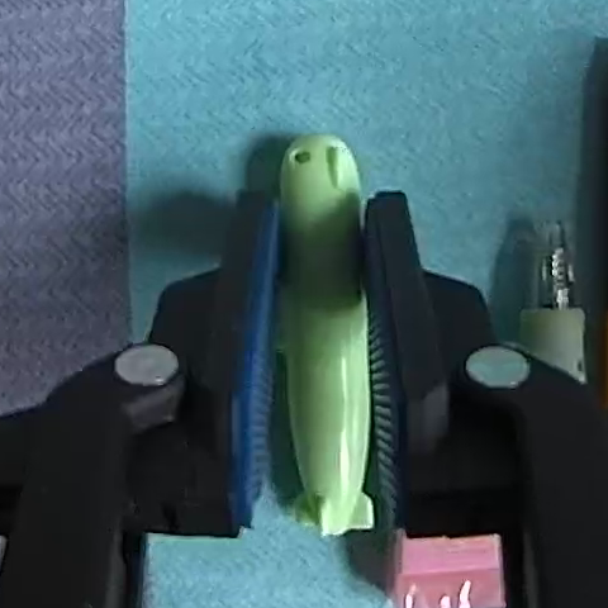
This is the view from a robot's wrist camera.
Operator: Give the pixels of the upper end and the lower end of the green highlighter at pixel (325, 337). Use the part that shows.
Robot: (316, 135) and (335, 536)
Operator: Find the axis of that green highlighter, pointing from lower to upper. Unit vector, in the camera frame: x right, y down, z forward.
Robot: x=-0.04, y=-1.00, z=-0.02
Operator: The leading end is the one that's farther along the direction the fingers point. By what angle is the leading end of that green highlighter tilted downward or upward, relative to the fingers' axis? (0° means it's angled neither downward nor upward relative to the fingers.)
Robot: 55° up.
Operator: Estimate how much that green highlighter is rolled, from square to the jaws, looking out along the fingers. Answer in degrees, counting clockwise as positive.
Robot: -3
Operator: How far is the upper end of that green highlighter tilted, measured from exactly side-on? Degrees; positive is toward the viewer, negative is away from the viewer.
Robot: 4
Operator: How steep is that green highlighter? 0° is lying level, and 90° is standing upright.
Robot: 1°.
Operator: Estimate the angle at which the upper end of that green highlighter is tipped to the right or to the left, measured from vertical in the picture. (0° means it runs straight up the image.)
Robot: 3° left.
